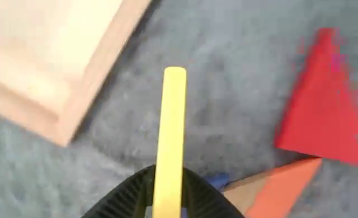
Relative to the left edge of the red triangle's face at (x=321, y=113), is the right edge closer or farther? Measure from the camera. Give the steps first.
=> Normal (right, down, forward): (0.12, 0.21, -0.97)
Result: Farther
